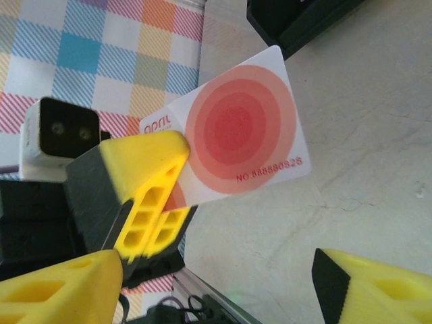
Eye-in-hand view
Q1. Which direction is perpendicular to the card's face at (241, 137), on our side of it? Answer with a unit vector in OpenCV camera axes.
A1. x=-0.58, y=-0.07, z=-0.81

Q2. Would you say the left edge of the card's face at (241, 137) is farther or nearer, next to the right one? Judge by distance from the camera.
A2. farther

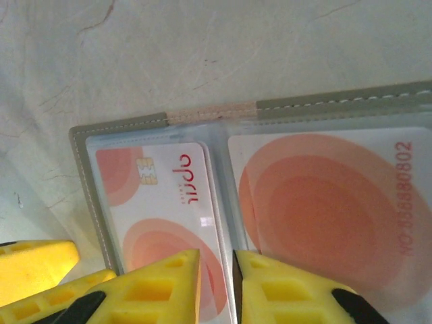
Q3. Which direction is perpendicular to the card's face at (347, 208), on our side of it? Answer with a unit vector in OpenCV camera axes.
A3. x=-0.48, y=0.24, z=-0.85

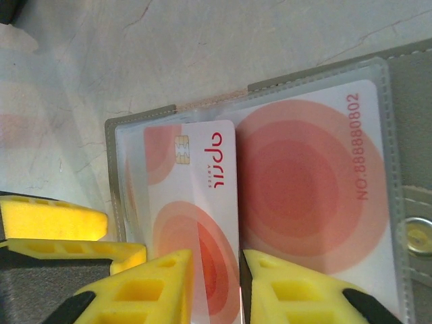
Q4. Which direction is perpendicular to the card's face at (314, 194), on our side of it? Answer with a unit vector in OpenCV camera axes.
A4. x=-0.66, y=0.04, z=-0.75

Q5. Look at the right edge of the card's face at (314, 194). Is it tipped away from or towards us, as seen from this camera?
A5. towards

